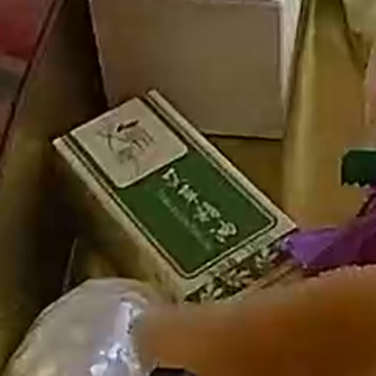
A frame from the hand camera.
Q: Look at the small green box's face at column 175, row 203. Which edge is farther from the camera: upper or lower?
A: the upper edge
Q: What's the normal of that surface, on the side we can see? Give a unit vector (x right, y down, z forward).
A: [-0.12, -0.68, -0.72]
